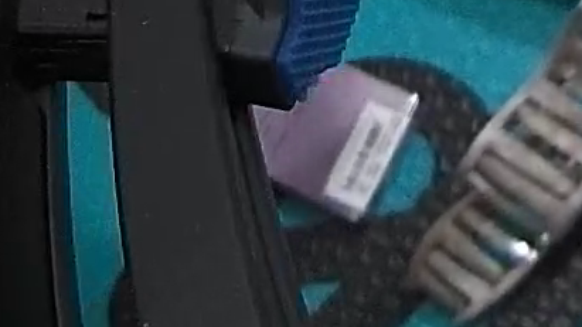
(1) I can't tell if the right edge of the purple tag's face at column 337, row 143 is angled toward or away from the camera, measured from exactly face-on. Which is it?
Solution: Toward the camera
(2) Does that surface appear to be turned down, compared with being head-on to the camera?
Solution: No
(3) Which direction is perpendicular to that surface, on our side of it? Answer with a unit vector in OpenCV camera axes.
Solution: x=-0.32, y=-0.19, z=-0.93
